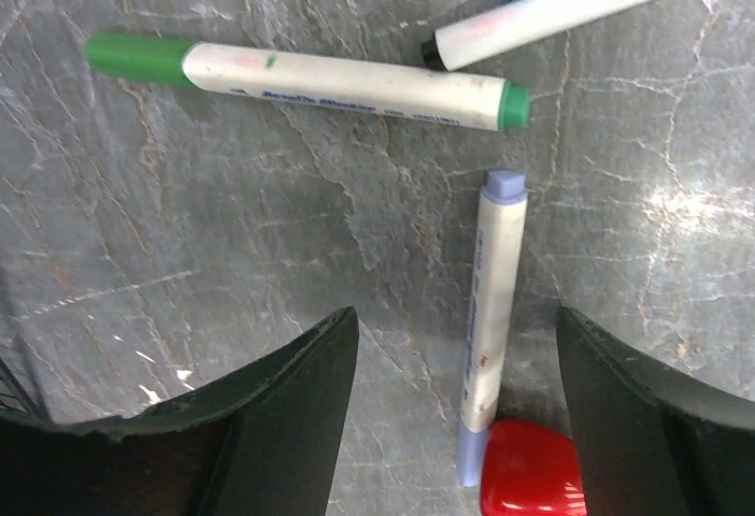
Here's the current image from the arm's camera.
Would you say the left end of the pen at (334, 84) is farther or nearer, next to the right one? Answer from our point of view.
farther
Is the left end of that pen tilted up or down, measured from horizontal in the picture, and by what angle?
8 deg up
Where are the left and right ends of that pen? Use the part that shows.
(85, 51) and (528, 110)
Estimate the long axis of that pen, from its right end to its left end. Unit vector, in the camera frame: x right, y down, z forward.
x=-0.95, y=-0.17, z=0.28
